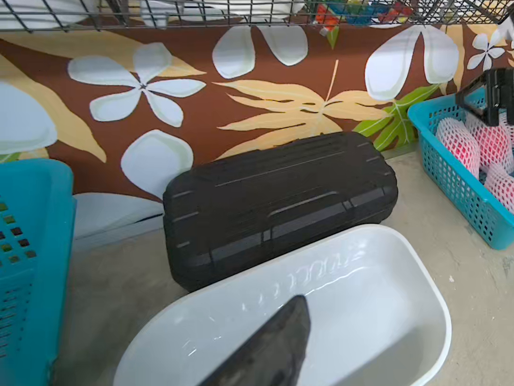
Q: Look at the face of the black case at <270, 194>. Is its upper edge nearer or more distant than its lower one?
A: More distant
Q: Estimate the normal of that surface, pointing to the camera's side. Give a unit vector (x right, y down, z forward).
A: (-0.15, -0.69, -0.71)
